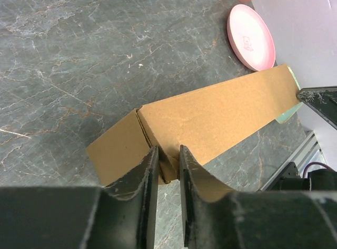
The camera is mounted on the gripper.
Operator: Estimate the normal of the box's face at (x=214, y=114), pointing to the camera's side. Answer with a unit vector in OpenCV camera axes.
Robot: x=0.49, y=-0.30, z=-0.82
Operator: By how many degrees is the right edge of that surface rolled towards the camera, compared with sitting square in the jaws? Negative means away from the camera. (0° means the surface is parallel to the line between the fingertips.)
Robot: -31
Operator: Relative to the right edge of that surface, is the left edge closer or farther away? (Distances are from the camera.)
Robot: Closer.
